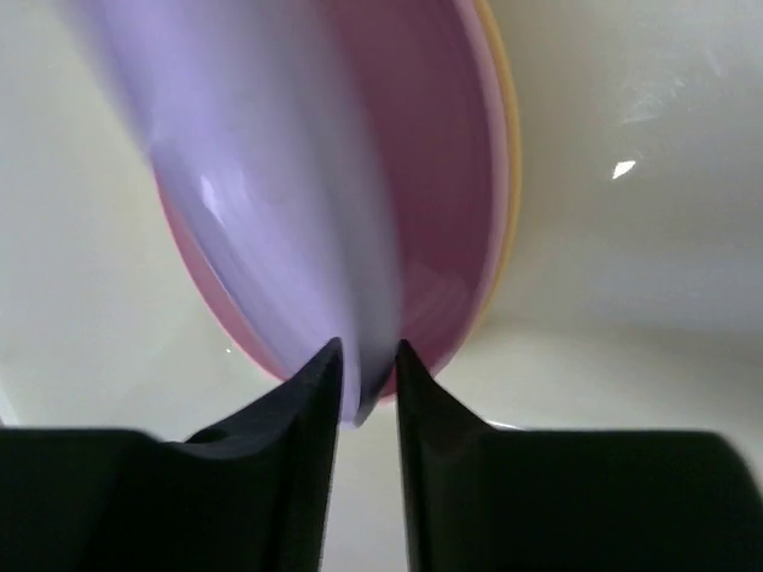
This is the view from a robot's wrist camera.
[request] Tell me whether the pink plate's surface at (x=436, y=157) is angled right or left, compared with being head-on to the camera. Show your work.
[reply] Normal (right, down, forward): (-0.33, 0.37, -0.87)
Result: Left
